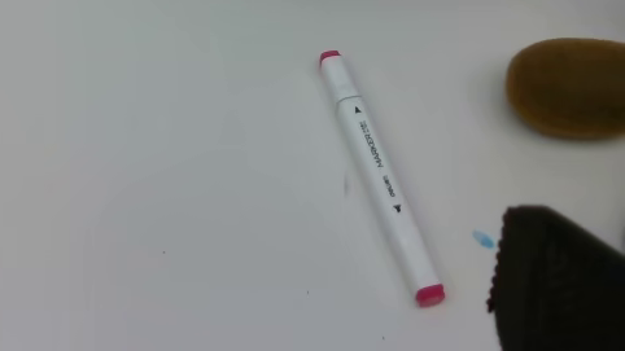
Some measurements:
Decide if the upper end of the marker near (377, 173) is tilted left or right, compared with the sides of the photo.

left

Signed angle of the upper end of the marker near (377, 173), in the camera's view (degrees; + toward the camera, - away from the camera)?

-28

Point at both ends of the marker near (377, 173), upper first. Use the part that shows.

(326, 52) and (432, 305)

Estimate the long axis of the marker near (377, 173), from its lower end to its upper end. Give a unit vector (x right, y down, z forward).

(-0.29, -0.83, 0.47)

